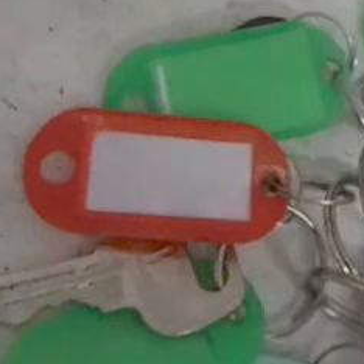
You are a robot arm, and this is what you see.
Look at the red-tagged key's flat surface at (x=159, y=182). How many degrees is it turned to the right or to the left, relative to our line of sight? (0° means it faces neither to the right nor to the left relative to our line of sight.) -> 6° right
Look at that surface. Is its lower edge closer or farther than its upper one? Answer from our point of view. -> Closer
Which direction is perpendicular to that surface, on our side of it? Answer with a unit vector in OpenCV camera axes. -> [0.12, -0.14, -0.98]
